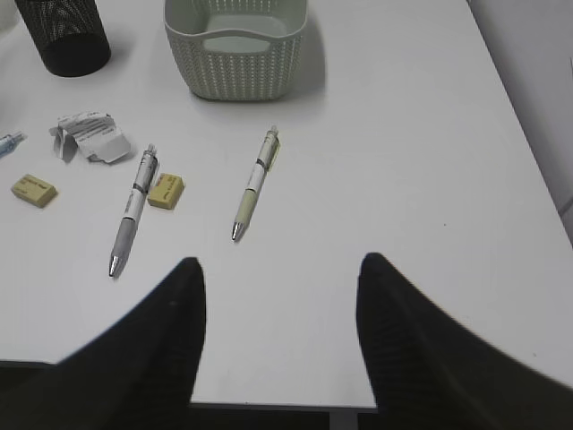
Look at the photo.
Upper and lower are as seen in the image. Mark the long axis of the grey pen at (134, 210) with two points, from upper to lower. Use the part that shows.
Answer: (153, 145) and (113, 276)
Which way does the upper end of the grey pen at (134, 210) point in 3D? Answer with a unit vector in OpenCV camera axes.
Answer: [0.04, -0.82, 0.57]
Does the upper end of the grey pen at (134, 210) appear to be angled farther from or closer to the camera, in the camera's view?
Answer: farther from the camera
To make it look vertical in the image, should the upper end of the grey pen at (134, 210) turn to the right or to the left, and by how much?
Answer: turn it to the left by 17 degrees
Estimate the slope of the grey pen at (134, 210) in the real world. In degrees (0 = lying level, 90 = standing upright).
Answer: 0 degrees
